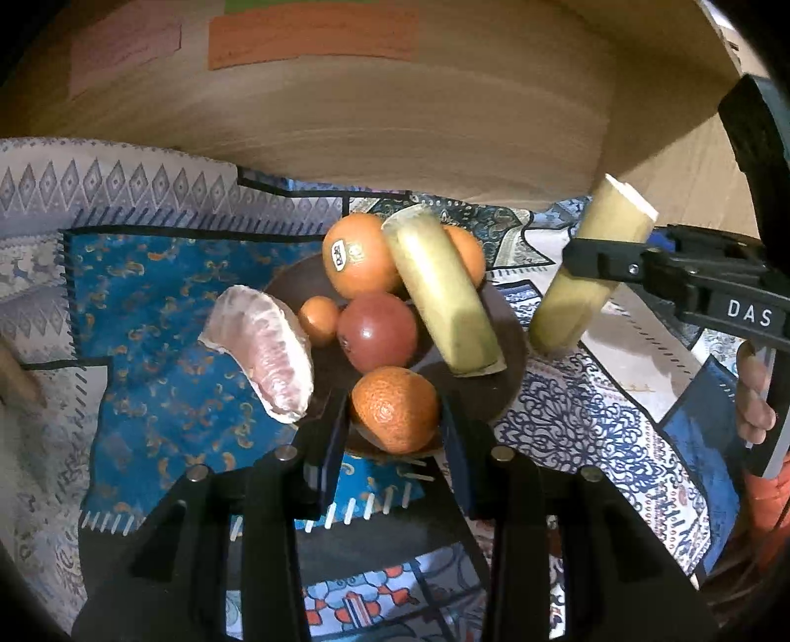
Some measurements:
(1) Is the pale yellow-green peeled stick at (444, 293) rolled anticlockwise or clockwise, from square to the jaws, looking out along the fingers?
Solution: anticlockwise
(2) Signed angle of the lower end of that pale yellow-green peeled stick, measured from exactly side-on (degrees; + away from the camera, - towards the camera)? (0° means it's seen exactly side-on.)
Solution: -3
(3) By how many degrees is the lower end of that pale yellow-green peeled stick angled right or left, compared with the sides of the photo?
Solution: 27° right
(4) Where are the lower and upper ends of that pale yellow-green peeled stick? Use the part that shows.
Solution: (485, 378) and (400, 210)
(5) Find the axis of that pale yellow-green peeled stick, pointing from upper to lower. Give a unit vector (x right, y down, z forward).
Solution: [0.44, 0.89, -0.04]
